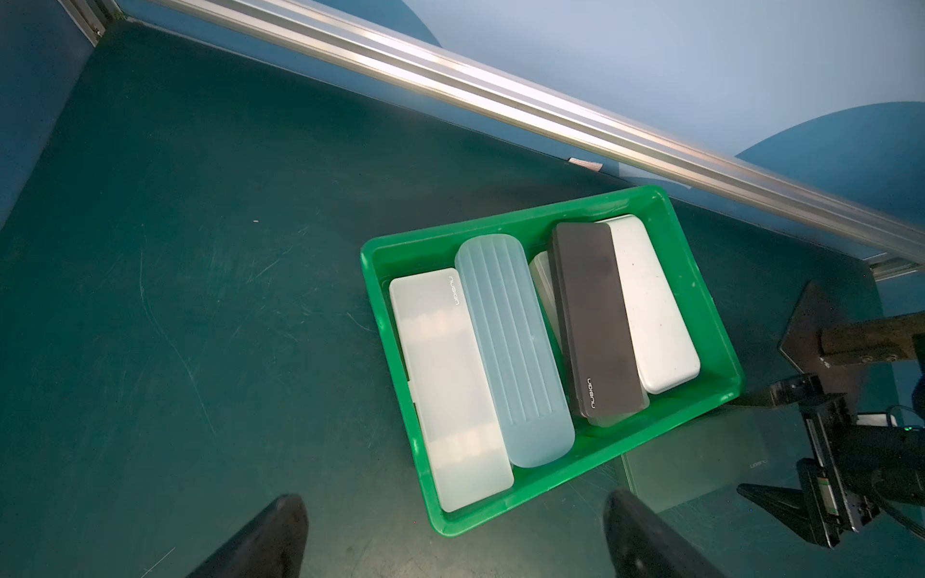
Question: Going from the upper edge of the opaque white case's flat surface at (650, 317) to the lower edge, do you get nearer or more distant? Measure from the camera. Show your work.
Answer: Normal (right, down, forward): [0.23, -0.24, -0.94]
Result: Nearer.

